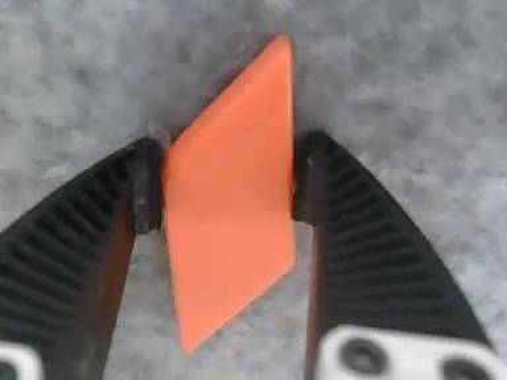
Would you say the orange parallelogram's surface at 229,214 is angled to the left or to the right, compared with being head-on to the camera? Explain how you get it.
Normal (right, down, forward): (0.16, 0.59, -0.79)
Result: Right.
